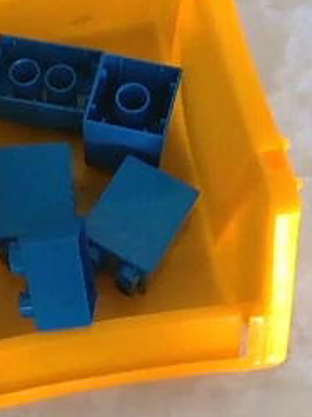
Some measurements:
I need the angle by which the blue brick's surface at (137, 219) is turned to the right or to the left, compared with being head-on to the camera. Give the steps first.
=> Normal (right, down, forward): x=0.09, y=-0.37, z=-0.92
Result: 4 degrees right.
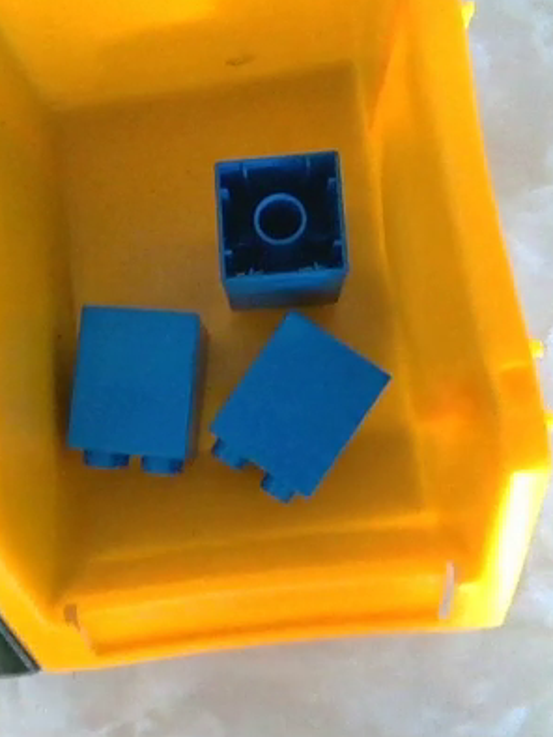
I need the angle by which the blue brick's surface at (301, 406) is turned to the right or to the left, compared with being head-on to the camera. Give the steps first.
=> Normal (right, down, forward): x=0.02, y=-0.12, z=-0.99
Result: 3 degrees right.
